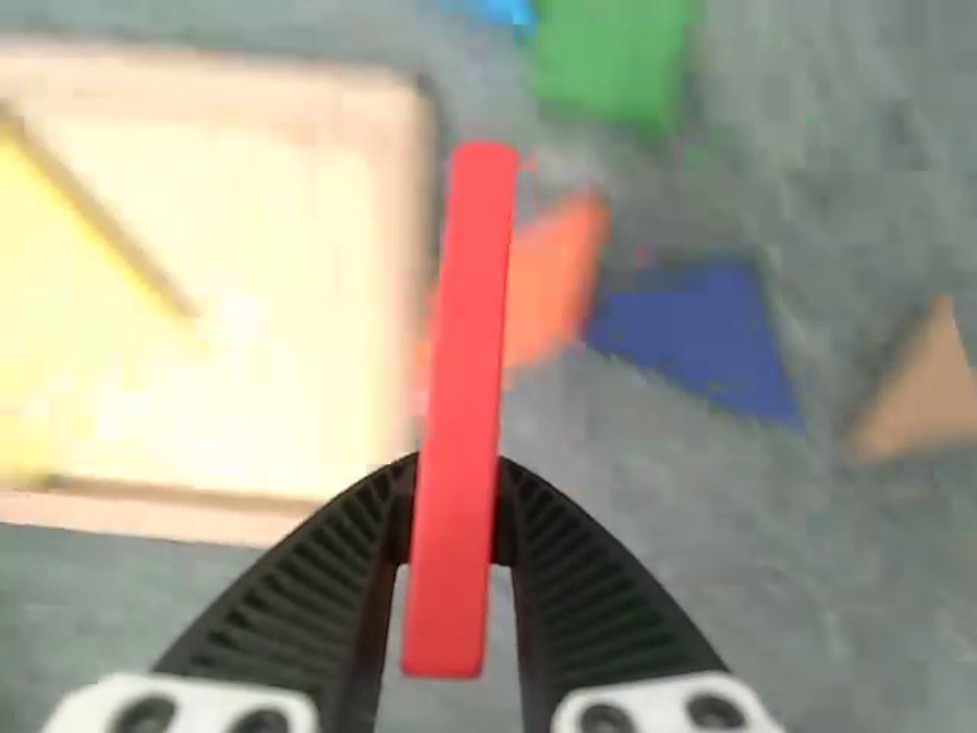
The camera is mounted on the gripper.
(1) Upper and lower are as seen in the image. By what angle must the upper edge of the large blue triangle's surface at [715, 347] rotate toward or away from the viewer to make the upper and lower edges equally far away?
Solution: Turn it 14° away from the viewer
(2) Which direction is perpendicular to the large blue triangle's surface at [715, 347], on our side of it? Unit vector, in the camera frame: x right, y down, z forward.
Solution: x=-0.05, y=0.26, z=-0.96
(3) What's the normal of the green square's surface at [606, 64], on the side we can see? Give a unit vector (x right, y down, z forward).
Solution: x=0.00, y=0.32, z=-0.95
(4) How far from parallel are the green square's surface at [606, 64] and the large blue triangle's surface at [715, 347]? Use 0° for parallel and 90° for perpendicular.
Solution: 5°
